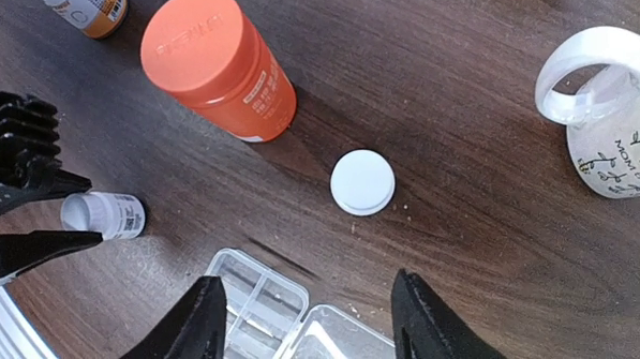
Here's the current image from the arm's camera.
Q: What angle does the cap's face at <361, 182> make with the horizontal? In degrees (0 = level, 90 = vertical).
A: 2°.
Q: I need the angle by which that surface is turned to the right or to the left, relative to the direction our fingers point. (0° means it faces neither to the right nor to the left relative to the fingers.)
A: Left by 15°.
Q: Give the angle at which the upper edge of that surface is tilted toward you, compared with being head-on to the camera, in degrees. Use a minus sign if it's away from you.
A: -4
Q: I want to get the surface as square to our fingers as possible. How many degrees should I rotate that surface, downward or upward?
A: Turn it down by 42°.
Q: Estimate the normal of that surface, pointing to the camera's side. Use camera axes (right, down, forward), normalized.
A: [-0.16, -0.09, -0.98]
